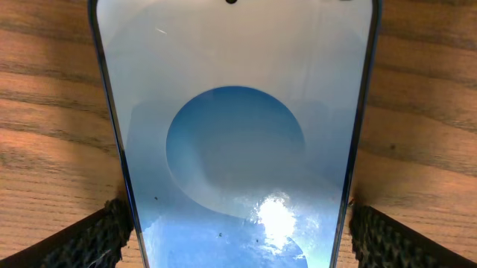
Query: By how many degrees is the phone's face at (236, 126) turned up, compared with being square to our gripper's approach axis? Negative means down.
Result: 4
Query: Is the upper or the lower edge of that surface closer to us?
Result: the upper edge
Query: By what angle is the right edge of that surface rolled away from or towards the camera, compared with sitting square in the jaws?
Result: 1 degree towards the camera
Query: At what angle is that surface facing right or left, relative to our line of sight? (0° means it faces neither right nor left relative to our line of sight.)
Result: 2 degrees left
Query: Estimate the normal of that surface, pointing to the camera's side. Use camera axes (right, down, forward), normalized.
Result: [-0.03, 0.37, -0.93]
